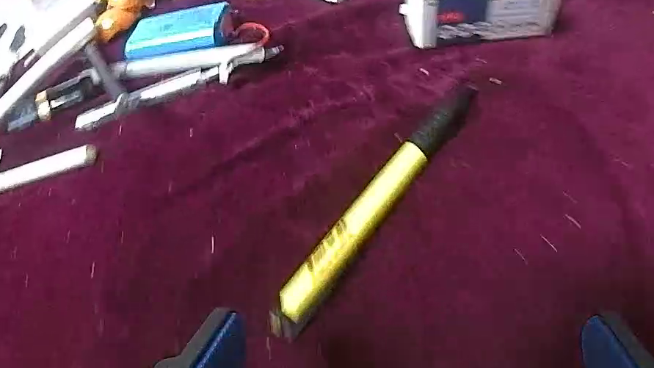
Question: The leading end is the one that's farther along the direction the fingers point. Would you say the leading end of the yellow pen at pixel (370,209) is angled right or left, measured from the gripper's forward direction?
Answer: Right.

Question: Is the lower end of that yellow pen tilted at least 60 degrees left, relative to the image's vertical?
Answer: No.

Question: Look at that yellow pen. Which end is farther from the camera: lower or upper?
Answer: The upper end.

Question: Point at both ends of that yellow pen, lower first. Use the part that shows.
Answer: (272,331) and (470,87)

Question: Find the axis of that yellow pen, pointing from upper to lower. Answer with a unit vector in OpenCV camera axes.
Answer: [-0.63, 0.70, -0.34]

